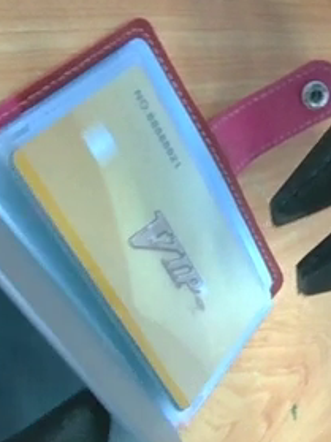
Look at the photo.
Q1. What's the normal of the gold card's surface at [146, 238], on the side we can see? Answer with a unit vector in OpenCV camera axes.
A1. [0.69, -0.15, -0.71]

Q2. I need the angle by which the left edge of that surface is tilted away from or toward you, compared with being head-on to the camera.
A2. toward by 42°

